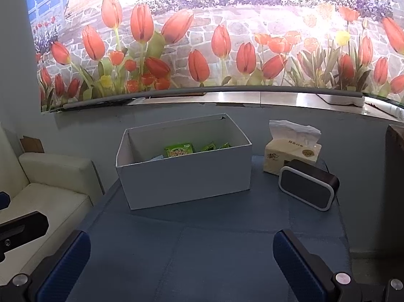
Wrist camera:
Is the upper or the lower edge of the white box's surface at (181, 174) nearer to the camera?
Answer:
upper
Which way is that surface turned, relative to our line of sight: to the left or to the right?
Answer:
right
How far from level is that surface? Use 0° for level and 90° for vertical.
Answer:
90 degrees
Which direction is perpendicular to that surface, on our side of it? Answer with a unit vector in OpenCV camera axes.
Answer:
[0.20, 0.46, -0.86]
